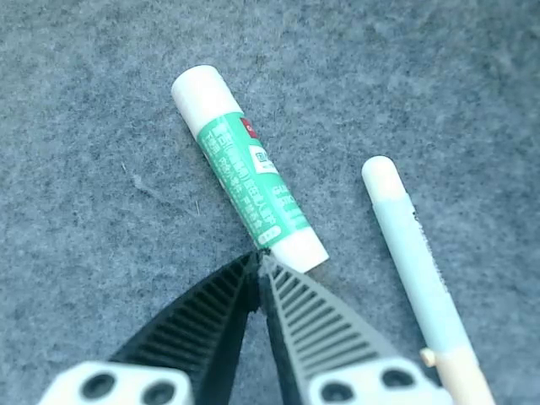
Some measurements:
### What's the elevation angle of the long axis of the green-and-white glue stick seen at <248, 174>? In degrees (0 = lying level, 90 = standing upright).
1 degree

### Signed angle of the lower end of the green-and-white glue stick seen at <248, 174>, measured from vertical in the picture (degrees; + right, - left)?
30

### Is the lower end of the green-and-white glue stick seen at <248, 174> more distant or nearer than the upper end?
Nearer

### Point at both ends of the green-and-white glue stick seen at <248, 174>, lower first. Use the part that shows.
<304, 273> and <188, 70>

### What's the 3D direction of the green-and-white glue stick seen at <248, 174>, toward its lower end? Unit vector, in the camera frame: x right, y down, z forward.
x=0.49, y=0.85, z=-0.19

